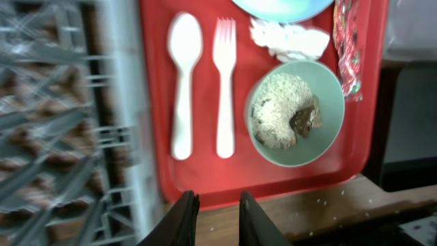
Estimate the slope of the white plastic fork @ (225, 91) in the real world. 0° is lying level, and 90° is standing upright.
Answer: 2 degrees
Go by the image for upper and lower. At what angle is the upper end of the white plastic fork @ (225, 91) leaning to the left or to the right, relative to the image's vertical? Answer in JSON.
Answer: {"direction": "left", "degrees": 1}
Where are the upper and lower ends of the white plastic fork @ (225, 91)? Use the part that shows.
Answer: (224, 19) and (226, 158)
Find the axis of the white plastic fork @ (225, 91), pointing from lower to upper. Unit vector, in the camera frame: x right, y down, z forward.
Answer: (-0.02, -0.98, -0.20)
